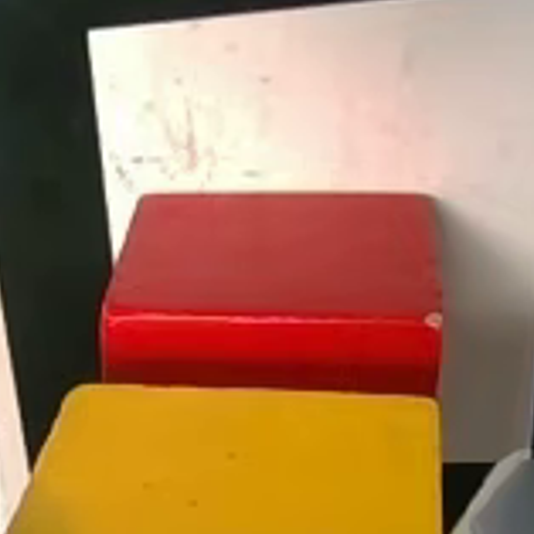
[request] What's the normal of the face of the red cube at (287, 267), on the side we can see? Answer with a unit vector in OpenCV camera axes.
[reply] [0.02, -0.91, -0.41]
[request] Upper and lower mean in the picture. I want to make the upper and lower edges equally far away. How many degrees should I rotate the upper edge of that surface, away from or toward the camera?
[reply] Turn it 66 deg toward the camera.
